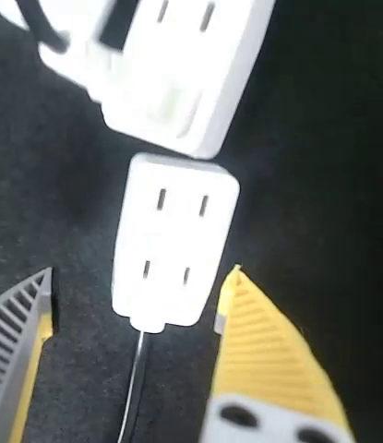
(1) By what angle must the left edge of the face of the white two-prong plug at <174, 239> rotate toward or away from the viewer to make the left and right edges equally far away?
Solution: turn it away from the viewer by 7 deg
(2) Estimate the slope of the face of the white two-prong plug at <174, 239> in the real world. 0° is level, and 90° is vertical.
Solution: 1 deg
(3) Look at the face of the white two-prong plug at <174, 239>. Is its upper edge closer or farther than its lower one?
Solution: closer
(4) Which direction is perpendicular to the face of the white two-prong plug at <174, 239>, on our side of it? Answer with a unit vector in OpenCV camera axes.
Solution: [0.15, 0.29, -0.95]
